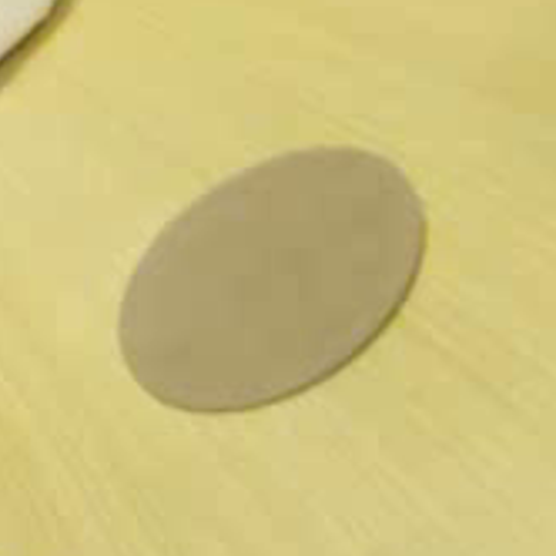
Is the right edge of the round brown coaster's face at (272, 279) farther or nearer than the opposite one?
Nearer
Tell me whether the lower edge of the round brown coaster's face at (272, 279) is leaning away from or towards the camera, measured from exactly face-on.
Towards
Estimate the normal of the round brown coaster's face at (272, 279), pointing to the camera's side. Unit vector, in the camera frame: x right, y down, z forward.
x=-0.41, y=-0.65, z=-0.64
